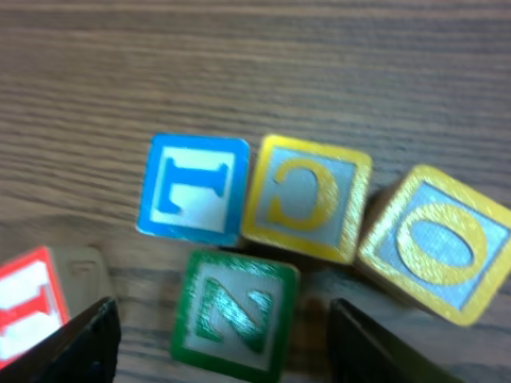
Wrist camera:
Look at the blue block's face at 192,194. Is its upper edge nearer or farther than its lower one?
farther

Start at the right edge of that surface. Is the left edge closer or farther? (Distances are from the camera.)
farther

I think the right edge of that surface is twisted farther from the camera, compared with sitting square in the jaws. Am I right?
no

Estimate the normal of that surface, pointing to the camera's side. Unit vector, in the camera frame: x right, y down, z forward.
[-0.11, -0.17, -0.98]

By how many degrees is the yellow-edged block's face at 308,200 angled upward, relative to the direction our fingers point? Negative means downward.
35

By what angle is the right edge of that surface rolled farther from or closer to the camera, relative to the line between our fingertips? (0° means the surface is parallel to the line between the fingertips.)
12° closer

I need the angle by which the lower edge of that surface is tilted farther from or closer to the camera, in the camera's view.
9° closer

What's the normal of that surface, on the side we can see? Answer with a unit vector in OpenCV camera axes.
[-0.11, -0.18, -0.98]

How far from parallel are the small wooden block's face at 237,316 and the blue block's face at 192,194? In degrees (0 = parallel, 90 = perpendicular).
1°

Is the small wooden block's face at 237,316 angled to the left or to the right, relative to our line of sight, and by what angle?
11° left

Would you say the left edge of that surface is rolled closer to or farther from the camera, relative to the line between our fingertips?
farther

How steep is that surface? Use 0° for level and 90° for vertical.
2°

